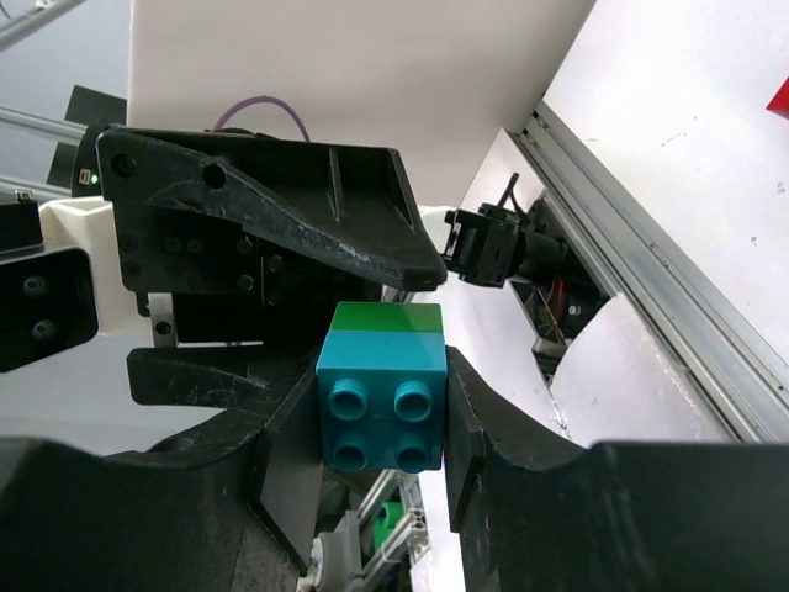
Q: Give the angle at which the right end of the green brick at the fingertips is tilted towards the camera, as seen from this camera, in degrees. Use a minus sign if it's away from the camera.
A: 4
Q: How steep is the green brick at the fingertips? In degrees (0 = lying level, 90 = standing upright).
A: 66°
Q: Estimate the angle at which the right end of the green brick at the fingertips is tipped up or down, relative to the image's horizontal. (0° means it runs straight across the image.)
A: 2° down
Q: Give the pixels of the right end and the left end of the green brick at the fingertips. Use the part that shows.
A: <442, 318> and <331, 316>
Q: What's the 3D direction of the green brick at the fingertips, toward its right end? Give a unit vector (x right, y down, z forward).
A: x=1.00, y=0.02, z=-0.05
